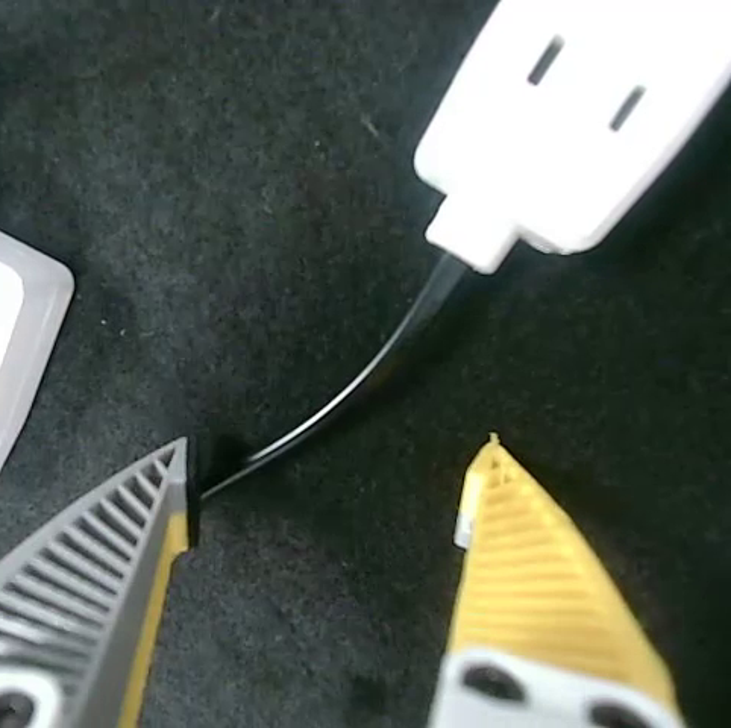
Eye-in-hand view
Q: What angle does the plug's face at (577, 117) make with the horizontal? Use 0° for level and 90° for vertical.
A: 7 deg
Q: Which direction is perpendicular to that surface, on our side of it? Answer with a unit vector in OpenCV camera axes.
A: (-0.20, 0.15, -0.97)
